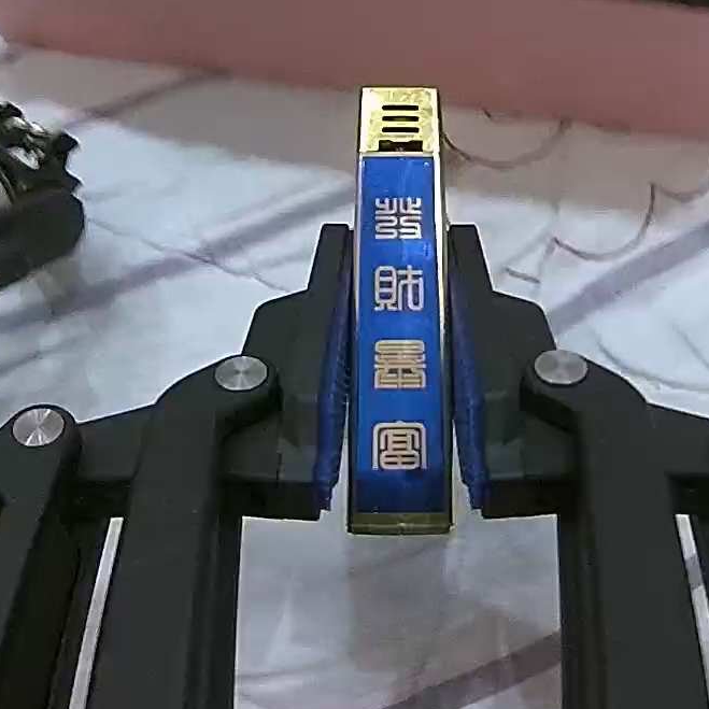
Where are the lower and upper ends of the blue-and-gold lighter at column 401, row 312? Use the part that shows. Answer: column 397, row 534 and column 404, row 87
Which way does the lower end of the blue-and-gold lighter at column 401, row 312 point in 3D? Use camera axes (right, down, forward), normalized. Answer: (-0.04, 0.97, -0.22)
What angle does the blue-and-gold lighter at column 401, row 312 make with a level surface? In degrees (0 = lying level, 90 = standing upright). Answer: 5°
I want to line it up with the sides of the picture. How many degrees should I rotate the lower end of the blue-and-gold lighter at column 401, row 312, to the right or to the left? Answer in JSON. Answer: {"turn": "right", "degrees": 1}
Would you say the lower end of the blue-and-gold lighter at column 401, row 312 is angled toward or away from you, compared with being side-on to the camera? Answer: toward
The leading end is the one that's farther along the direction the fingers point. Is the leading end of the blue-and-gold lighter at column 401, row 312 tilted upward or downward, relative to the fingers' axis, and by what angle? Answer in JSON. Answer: {"direction": "up", "degrees": 39}
